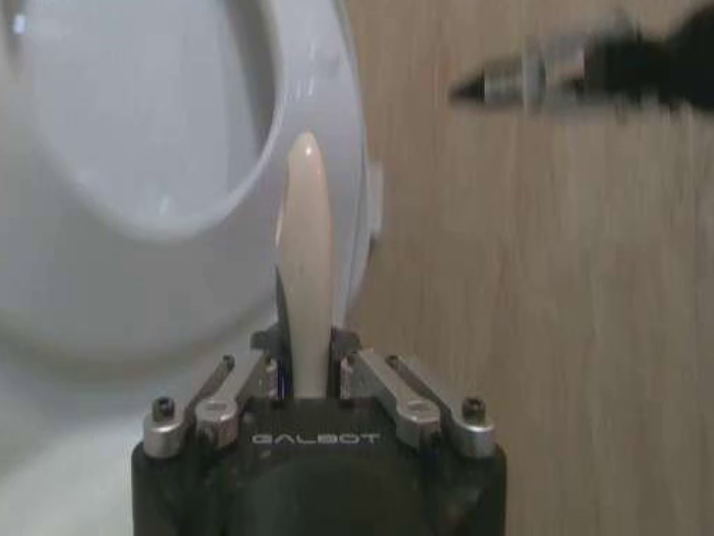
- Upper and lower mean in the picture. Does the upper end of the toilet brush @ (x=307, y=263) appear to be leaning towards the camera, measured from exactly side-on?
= no
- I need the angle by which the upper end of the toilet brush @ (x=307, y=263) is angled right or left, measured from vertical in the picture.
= 1 degree left
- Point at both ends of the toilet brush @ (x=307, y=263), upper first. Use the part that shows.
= (x=306, y=133) and (x=309, y=398)
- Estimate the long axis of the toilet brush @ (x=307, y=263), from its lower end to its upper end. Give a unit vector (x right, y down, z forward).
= x=-0.04, y=-0.98, z=0.18
